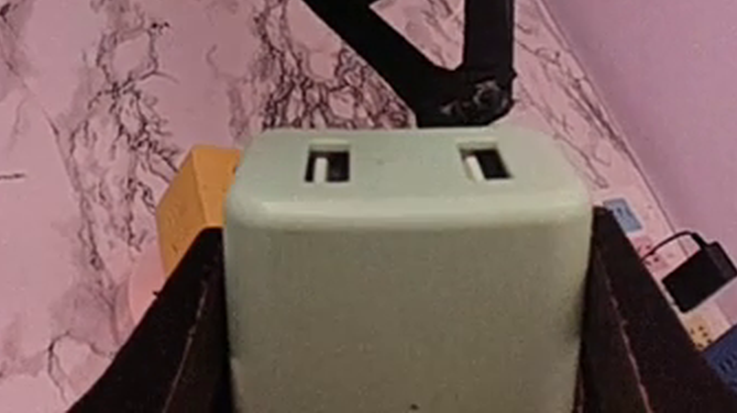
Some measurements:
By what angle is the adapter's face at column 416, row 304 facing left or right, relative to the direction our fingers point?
Right by 3 deg.
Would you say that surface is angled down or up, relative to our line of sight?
Down.
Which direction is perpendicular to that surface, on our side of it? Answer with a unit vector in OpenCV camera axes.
x=0.03, y=0.40, z=-0.92
